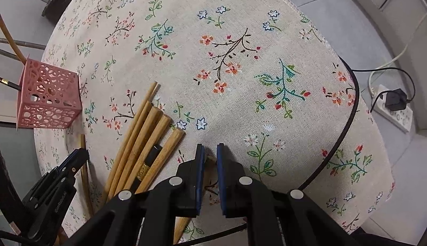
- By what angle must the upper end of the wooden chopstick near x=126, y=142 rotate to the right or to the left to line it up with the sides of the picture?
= Turn it to the left by 25 degrees.
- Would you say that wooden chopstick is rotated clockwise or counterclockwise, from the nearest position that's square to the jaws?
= Clockwise.
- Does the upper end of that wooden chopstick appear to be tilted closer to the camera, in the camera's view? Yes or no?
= Yes.
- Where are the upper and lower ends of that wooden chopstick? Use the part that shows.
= x=159, y=83 and x=101, y=204
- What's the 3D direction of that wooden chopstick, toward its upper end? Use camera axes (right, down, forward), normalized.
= (0.55, -0.83, -0.12)
